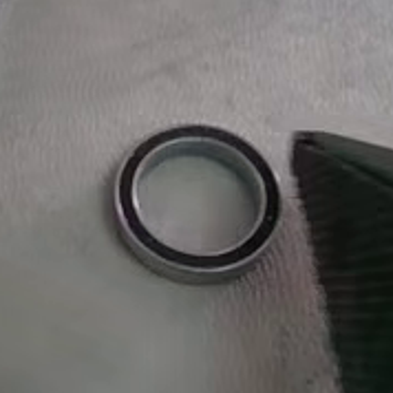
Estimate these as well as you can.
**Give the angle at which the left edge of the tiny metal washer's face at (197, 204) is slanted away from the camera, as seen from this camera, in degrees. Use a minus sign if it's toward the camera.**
-8

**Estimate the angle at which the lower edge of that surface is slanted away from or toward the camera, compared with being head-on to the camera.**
26 deg toward

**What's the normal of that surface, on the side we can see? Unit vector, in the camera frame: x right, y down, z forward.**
[0.13, -0.44, -0.89]

